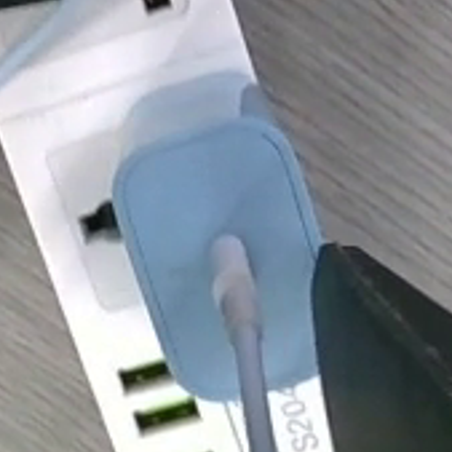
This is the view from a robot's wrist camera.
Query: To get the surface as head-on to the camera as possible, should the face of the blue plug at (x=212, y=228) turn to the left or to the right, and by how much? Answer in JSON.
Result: {"turn": "none", "degrees": 0}
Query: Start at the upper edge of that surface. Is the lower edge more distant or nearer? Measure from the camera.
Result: more distant
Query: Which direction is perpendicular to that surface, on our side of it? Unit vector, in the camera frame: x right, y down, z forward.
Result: (0.01, 0.30, -0.95)
